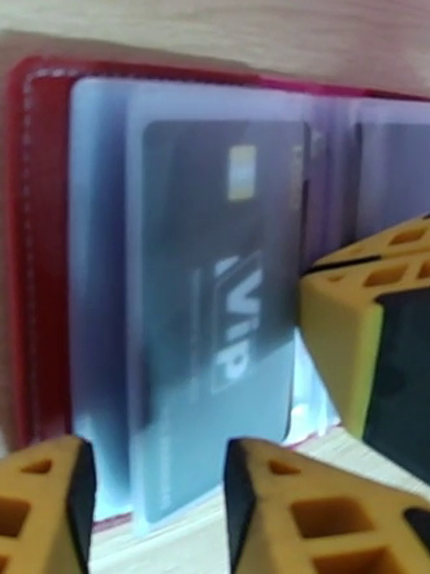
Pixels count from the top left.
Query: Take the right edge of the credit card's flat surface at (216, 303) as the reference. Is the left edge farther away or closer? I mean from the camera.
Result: closer
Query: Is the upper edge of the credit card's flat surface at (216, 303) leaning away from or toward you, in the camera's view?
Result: toward me
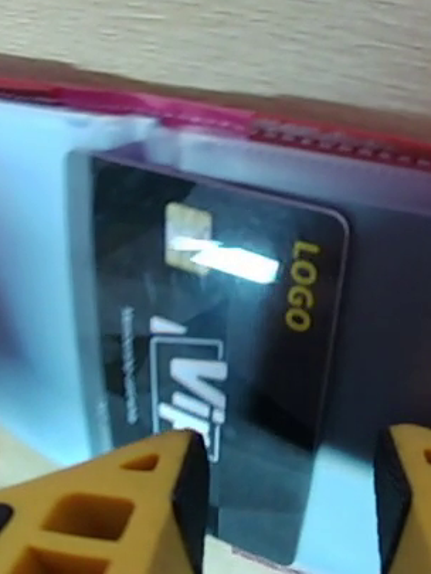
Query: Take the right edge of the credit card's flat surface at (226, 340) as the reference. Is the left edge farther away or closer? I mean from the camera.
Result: farther away
